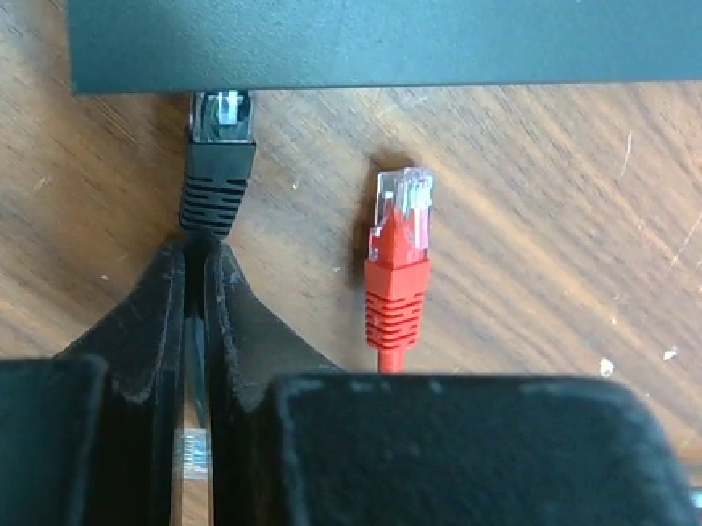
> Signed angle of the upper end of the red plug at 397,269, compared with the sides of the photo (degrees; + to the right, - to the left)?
5
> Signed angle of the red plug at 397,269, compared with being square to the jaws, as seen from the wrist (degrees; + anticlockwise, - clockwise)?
-2
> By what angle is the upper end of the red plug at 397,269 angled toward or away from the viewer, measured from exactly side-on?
19 degrees toward the viewer
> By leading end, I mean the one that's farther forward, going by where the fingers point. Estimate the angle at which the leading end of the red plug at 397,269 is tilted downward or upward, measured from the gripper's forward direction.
51 degrees upward
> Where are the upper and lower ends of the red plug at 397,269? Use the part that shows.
407,167 and 388,373
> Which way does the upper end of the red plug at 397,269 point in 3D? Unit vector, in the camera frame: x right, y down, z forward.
x=0.08, y=-0.95, z=-0.32
